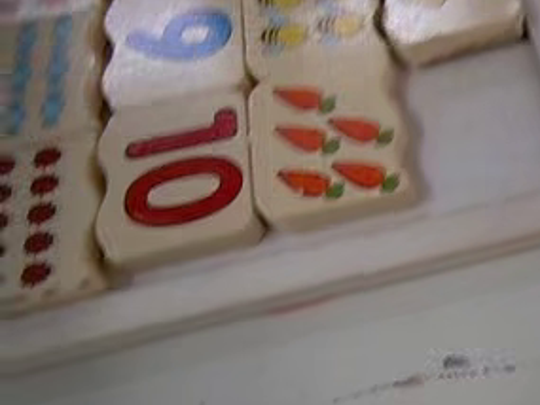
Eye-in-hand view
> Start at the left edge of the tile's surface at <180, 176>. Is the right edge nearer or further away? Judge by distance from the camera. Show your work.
Normal (right, down, forward): x=-0.38, y=-0.63, z=-0.68
Result: Nearer.
